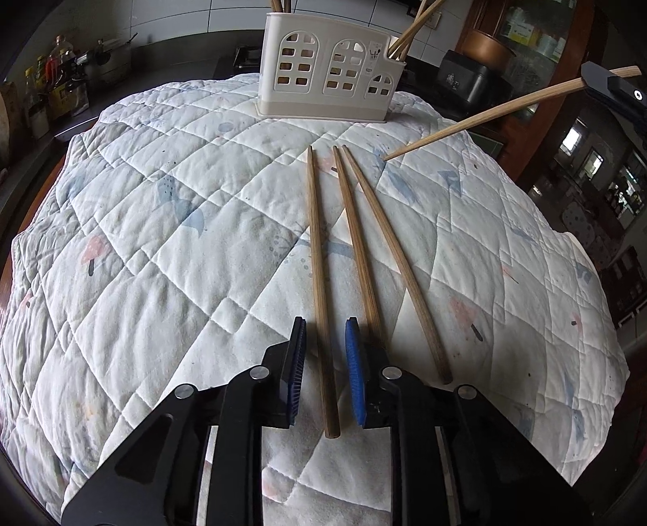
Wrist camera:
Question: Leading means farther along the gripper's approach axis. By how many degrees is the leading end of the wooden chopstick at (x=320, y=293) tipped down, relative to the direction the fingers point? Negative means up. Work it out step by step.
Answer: Ends: upper (x=310, y=146); lower (x=331, y=438)
Axis, lower to upper (right, down, forward): [-0.07, -0.83, 0.55]
Fingers: [0.00, -0.27, 0.96]
Result: -41

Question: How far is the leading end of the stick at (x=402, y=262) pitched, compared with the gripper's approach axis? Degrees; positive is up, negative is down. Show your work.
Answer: Ends: upper (x=343, y=145); lower (x=448, y=383)
Axis, lower to upper (right, down, forward): [-0.21, -0.82, 0.53]
Fingers: [0.00, -0.27, 0.96]
Result: 41

